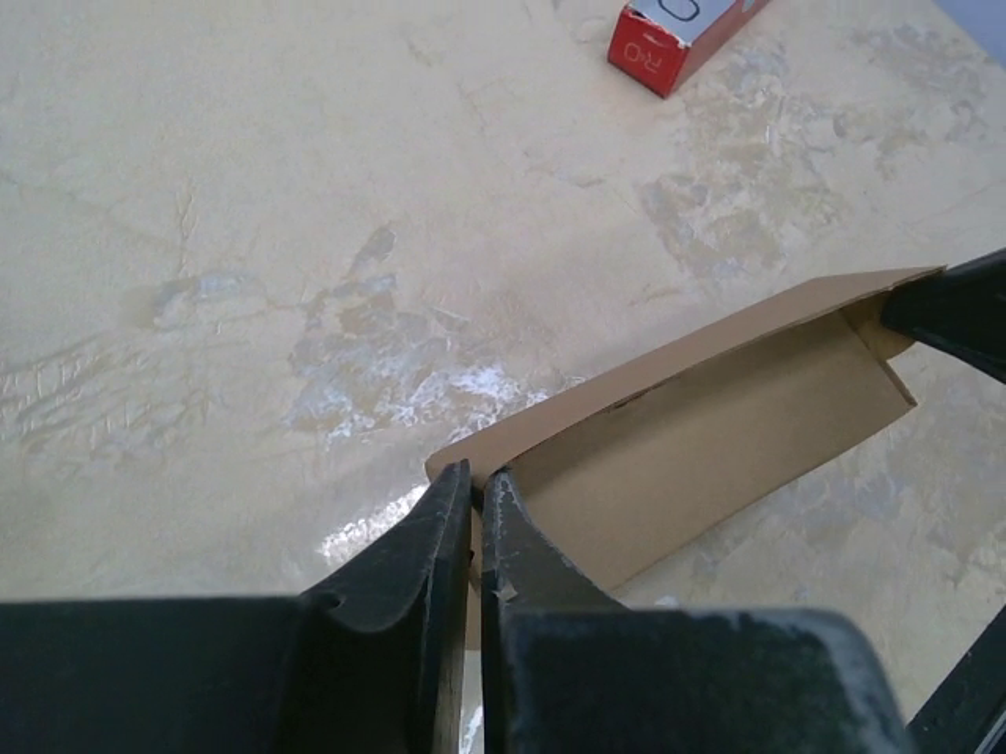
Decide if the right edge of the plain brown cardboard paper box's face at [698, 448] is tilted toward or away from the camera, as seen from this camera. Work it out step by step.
Normal (right, down, forward): [0.26, -0.31, -0.91]
Result: away

